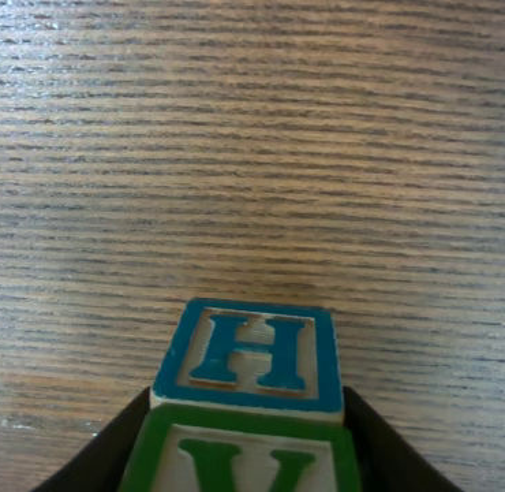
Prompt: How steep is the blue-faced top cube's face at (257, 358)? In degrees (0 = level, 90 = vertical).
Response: 89°

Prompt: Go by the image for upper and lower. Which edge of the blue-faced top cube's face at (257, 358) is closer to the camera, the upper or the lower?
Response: lower

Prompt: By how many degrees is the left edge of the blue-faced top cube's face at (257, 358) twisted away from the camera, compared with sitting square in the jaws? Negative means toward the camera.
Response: -1

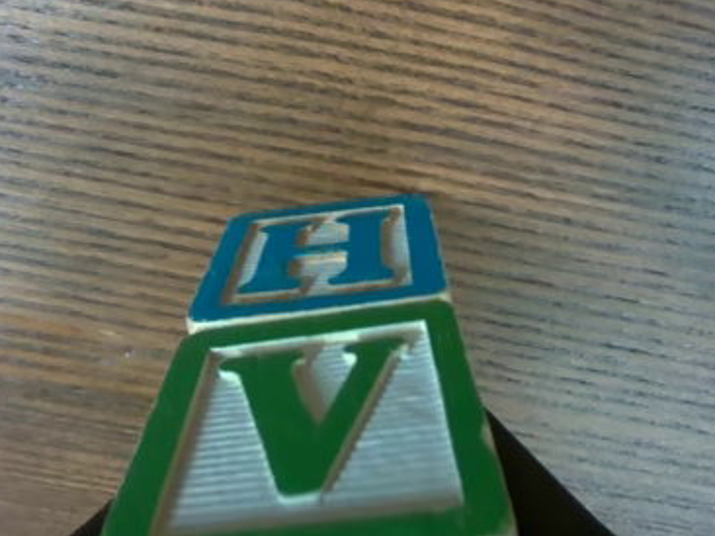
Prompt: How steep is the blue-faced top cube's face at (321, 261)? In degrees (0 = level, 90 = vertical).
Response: 87°

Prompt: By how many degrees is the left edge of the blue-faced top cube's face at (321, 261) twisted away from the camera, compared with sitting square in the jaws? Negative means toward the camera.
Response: 7

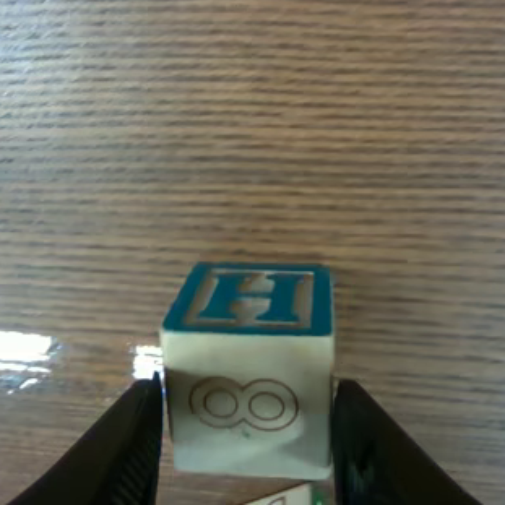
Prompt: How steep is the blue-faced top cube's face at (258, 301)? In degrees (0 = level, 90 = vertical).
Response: 89°

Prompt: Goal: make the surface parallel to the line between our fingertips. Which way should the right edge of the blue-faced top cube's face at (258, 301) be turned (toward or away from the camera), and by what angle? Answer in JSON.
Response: {"turn": "away", "degrees": 1}

